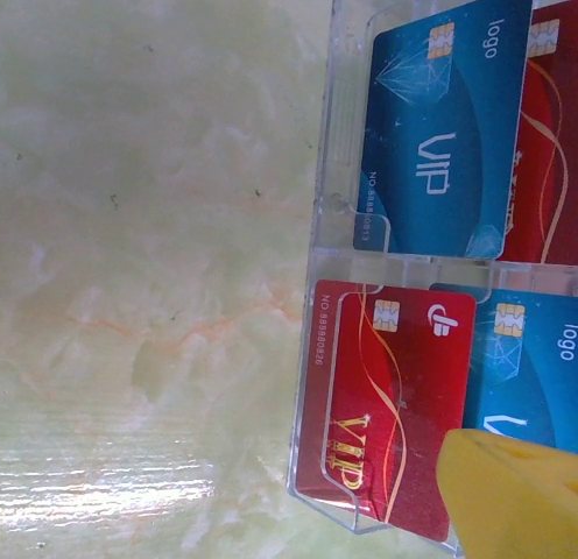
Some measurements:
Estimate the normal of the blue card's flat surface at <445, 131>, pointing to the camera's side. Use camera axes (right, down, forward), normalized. (-0.64, -0.03, -0.77)
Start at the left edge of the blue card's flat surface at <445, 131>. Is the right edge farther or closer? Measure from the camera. closer
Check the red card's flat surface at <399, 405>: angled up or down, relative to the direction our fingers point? up
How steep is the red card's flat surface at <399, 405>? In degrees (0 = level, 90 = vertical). 59°
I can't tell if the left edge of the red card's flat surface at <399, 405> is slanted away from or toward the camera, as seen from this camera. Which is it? away from the camera
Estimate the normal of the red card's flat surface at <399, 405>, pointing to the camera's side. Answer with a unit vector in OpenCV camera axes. (-0.35, 0.01, -0.94)
